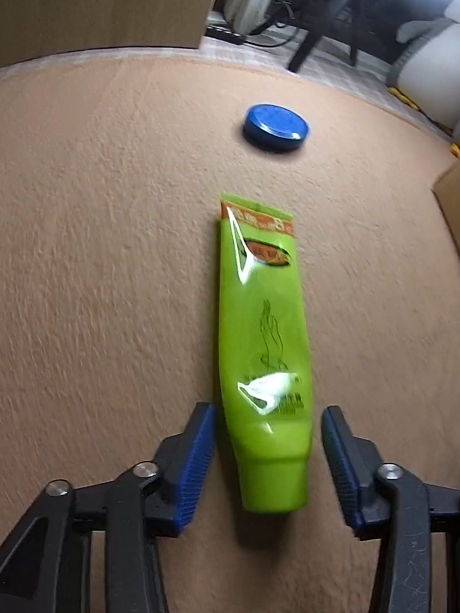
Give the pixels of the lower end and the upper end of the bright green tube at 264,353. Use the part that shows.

277,514 and 253,192

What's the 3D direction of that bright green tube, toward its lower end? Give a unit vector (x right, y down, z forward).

(0.02, 0.88, -0.47)

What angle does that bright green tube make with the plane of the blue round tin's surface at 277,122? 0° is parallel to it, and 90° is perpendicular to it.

7 degrees

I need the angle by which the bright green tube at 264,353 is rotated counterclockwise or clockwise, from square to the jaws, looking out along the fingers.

5 degrees counterclockwise

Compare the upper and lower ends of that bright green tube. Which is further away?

The upper end

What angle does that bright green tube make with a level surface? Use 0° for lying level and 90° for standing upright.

5 degrees

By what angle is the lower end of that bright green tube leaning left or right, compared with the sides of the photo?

4 degrees right

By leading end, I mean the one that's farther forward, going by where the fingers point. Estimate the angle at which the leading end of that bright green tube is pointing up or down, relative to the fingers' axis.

51 degrees up

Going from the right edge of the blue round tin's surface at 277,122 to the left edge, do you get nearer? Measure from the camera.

Yes

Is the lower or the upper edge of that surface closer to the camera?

The lower edge

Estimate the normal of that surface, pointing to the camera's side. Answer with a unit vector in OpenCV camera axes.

(0.20, -0.35, -0.92)

